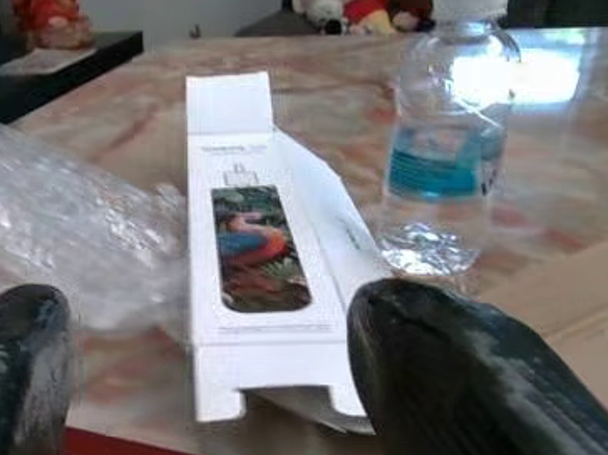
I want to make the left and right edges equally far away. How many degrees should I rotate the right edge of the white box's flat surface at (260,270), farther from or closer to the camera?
turn it 2 degrees closer to the camera
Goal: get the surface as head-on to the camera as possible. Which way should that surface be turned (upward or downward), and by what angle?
turn it 62 degrees downward
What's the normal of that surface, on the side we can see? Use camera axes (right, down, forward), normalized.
x=0.04, y=-0.91, z=-0.41
